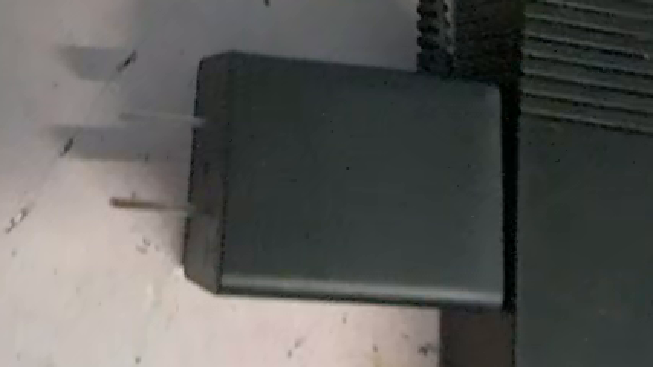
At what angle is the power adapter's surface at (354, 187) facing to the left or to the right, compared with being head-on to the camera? 20 degrees to the right
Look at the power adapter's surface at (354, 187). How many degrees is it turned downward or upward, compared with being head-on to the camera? 3 degrees downward
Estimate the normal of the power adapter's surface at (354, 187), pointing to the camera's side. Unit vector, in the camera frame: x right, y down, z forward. [0.32, 0.05, -0.95]
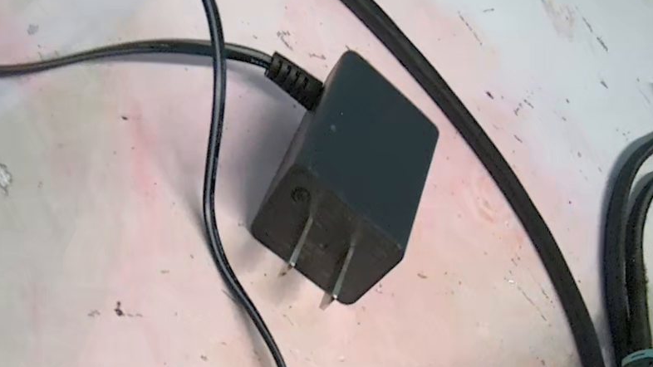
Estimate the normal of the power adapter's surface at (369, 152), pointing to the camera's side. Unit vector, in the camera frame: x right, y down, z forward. [0.52, -0.59, -0.62]
